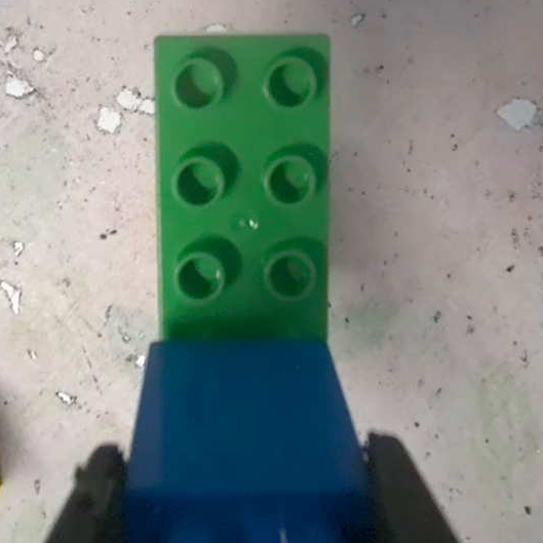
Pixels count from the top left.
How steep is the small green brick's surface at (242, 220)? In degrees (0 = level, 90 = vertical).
5°
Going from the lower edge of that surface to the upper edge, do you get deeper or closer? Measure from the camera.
closer
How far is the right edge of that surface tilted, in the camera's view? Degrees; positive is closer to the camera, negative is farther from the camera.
-6
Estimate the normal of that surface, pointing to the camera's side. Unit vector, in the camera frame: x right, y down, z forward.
(0.14, 0.27, -0.95)
